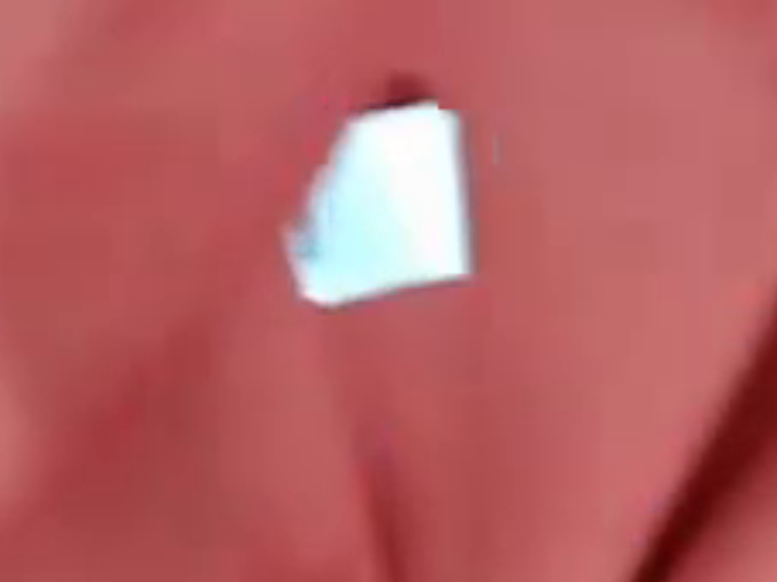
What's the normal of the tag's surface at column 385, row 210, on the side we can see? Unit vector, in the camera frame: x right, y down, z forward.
(0.15, 0.14, -0.98)
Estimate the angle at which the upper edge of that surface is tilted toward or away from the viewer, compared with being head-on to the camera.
Toward by 6°.
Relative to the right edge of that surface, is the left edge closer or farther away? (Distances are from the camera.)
Closer.
